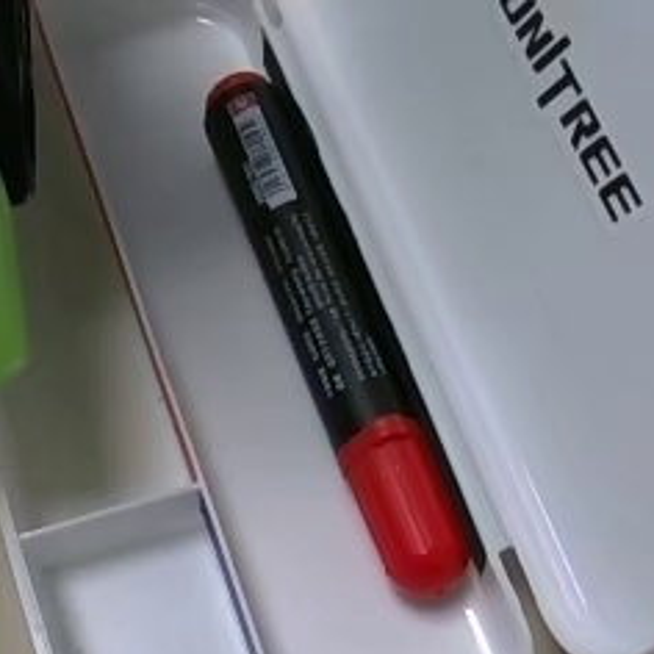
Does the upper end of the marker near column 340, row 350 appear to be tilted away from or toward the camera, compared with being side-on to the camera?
away from the camera
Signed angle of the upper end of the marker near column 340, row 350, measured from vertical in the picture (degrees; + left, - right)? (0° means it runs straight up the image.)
23
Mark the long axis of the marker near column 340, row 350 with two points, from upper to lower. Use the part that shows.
column 226, row 78 and column 442, row 596
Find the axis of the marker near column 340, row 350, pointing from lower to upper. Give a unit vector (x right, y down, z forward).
x=-0.35, y=-0.80, z=0.49
